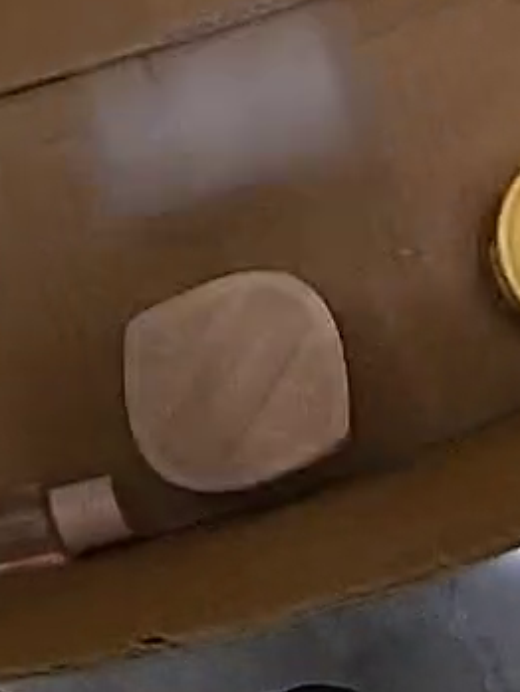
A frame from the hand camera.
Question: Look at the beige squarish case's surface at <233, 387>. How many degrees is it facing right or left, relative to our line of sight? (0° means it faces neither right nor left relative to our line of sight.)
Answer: Left by 6 deg

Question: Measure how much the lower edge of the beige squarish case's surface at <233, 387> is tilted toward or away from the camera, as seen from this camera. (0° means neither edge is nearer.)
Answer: Away from the camera by 2 deg

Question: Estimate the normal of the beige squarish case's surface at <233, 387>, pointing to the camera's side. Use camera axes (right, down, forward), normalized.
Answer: x=-0.09, y=0.00, z=-1.00

